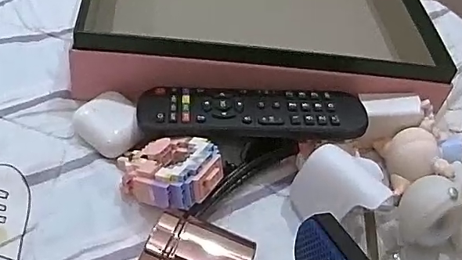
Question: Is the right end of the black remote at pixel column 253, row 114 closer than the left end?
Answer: no

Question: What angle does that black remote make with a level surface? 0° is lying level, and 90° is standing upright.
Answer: 5 degrees

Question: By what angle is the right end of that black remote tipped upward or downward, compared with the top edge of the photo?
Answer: down by 2 degrees

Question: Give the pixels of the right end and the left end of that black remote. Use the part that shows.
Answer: column 367, row 116 and column 137, row 110

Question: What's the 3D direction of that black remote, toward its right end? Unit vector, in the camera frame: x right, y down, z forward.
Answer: [0.99, 0.03, 0.11]

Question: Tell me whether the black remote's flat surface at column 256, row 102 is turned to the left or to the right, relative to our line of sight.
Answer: right

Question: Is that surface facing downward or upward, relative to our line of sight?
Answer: up

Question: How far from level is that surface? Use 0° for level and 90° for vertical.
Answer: 9 degrees

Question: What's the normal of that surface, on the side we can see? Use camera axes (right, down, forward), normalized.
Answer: [0.10, -0.74, -0.67]

